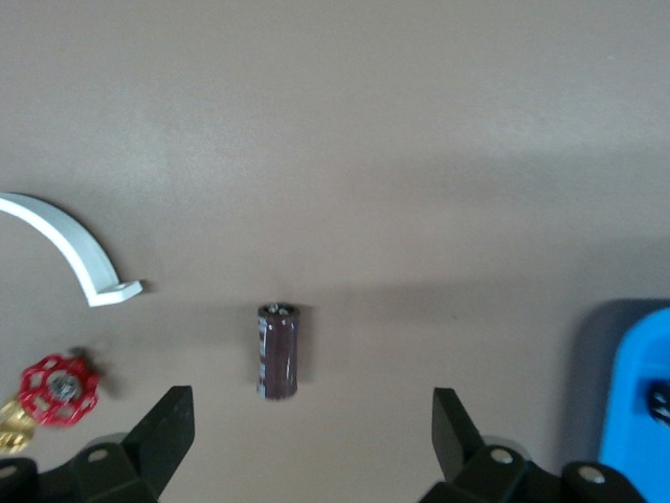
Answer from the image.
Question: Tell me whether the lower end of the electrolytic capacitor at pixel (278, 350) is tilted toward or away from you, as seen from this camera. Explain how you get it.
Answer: Ends: lower (279, 400); upper (277, 303)
Axis, upper to lower (right, down, forward): [-0.02, 0.98, 0.19]
Result: Away.

